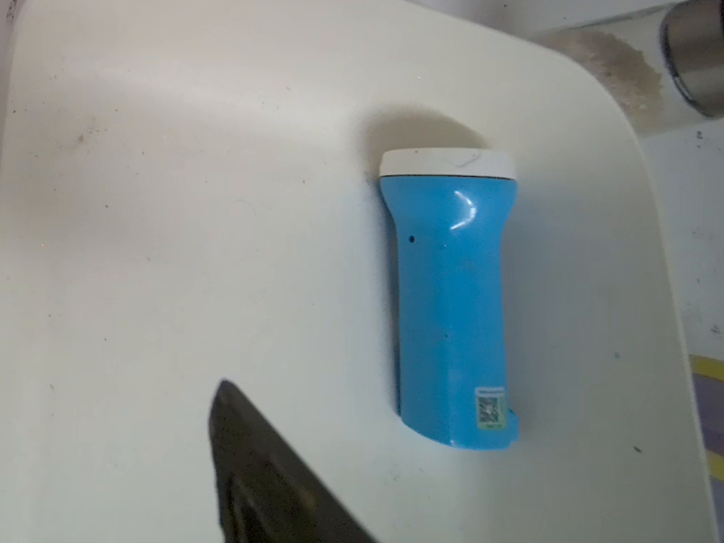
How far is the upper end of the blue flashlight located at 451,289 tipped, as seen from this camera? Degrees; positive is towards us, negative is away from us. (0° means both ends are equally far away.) 8
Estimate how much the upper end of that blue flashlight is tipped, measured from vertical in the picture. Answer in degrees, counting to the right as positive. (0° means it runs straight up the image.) -2
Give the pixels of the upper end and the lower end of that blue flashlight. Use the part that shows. 446,148 and 457,447
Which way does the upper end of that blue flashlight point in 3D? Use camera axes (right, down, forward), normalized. x=0.05, y=-0.99, z=-0.12
